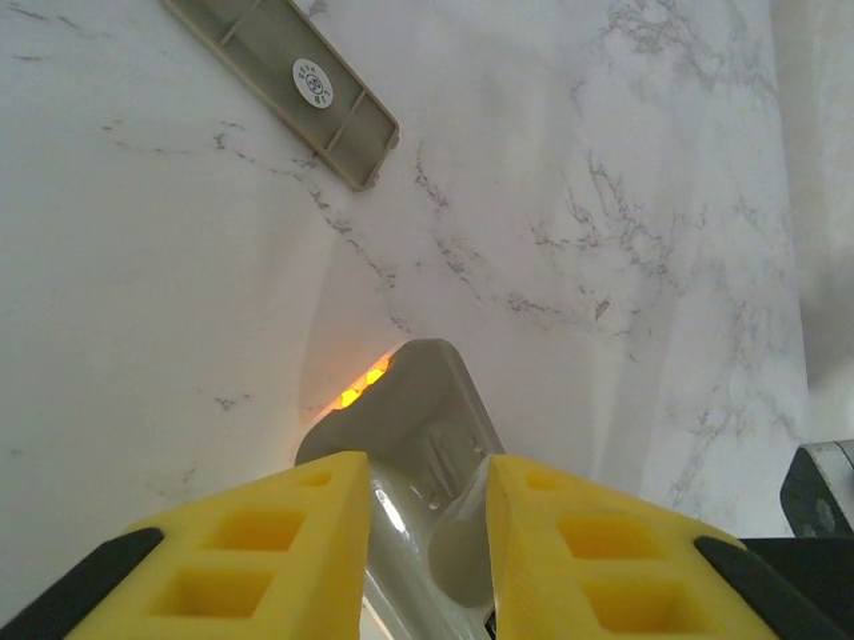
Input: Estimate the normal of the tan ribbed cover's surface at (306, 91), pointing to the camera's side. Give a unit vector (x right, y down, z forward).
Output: [0.71, -0.06, -0.70]
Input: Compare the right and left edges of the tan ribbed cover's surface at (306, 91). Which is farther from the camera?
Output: The right edge
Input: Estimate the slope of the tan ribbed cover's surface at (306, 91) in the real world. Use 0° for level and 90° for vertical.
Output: 0 deg
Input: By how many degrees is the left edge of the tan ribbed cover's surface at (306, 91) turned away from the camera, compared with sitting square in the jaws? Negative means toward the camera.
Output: -46
